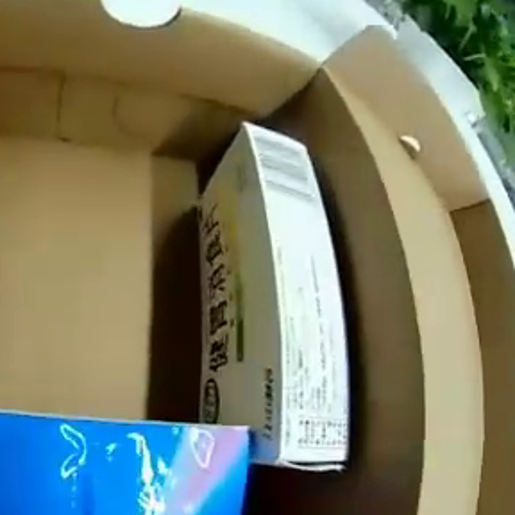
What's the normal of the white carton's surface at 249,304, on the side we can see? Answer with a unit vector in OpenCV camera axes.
x=-0.87, y=-0.17, z=-0.47
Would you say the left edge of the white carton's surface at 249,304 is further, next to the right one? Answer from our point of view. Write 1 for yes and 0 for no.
1
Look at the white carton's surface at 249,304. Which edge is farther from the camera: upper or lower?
Upper.
